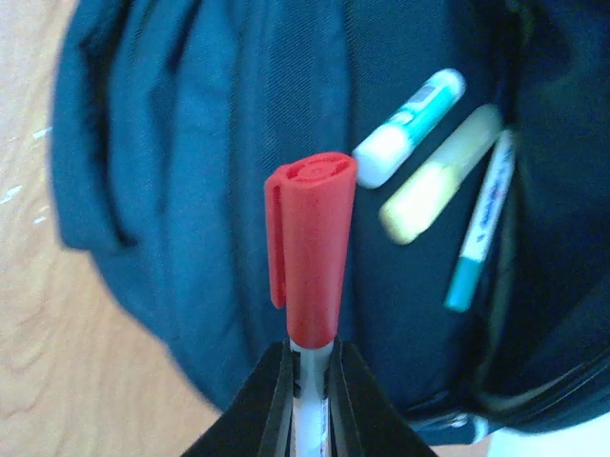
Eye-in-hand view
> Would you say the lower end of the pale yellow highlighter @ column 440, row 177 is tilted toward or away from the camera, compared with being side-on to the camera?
Toward the camera
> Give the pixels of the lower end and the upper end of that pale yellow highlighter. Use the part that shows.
column 388, row 236 and column 498, row 109
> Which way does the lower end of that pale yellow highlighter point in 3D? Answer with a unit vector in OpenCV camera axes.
[-0.63, 0.58, -0.51]
